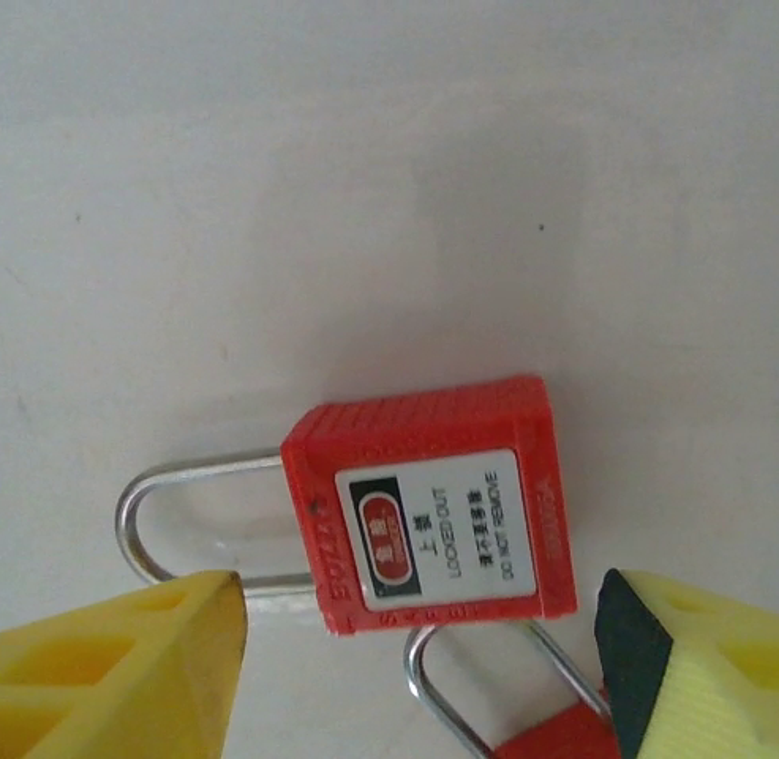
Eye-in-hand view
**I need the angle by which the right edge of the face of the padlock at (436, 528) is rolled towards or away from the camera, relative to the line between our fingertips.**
towards the camera by 5°

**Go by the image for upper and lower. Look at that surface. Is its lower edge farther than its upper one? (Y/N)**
Y

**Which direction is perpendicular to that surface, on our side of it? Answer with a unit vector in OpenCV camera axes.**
(-0.14, 0.27, -0.95)

